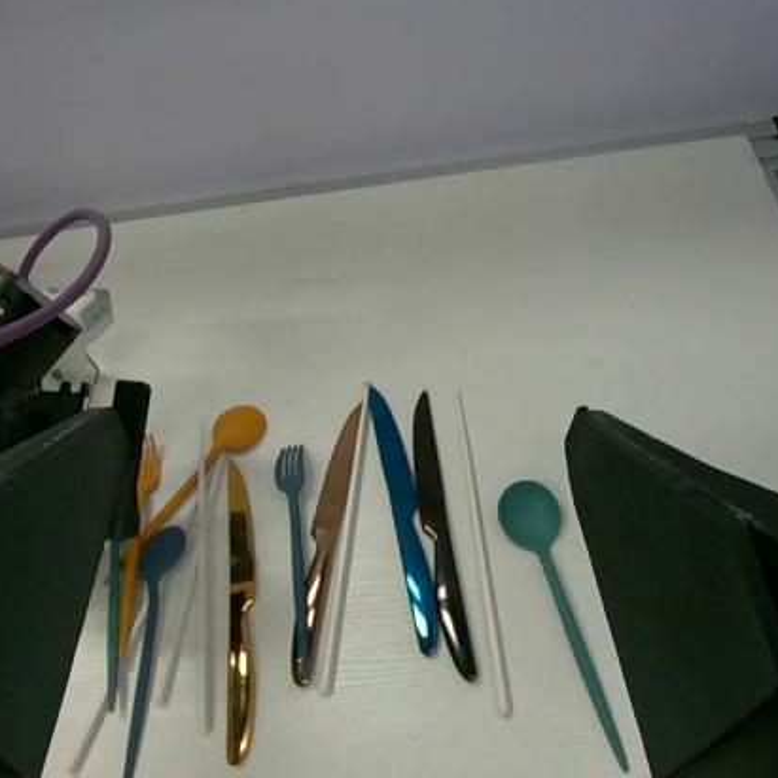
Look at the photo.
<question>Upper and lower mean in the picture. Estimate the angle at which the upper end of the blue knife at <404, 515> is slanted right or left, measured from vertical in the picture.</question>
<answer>Left by 11 degrees.</answer>
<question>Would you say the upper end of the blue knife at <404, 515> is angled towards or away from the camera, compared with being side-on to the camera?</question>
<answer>Away from the camera.</answer>
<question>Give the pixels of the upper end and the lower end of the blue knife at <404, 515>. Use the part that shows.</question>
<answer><379, 387> and <432, 653></answer>
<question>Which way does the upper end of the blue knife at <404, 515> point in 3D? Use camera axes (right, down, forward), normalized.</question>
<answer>(-0.17, -0.80, 0.57)</answer>
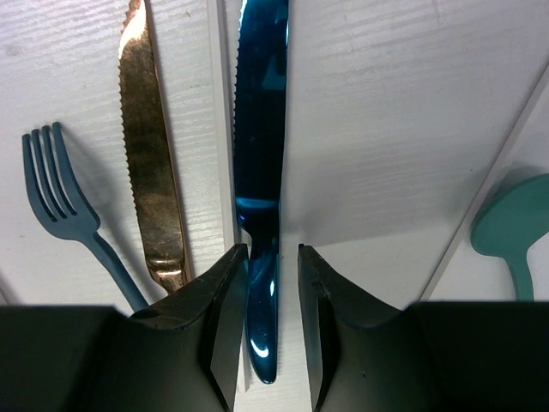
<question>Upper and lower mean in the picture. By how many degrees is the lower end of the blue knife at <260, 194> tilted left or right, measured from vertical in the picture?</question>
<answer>Right by 1 degree.</answer>
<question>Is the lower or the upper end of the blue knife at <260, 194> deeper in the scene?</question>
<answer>The lower end.</answer>
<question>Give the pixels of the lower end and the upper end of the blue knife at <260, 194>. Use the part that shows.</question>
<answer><263, 383> and <257, 0></answer>
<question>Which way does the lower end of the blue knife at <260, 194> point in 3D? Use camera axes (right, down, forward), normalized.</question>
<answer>(0.00, 0.92, 0.40)</answer>
